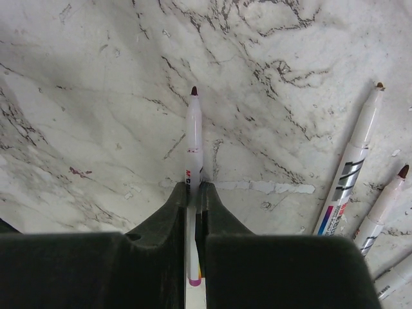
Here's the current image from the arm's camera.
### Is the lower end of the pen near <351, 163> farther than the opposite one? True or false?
true

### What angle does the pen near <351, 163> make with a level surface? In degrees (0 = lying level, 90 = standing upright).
4°

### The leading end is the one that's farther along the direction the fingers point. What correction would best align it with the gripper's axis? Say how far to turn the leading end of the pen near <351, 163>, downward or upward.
turn it 60° down

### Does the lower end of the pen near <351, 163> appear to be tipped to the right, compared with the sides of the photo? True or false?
false

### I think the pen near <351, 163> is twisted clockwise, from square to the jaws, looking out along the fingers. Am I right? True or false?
true

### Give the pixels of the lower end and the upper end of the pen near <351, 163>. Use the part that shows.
<322, 237> and <382, 82>

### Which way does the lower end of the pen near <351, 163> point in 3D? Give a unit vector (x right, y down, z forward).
(-0.16, 0.93, 0.34)

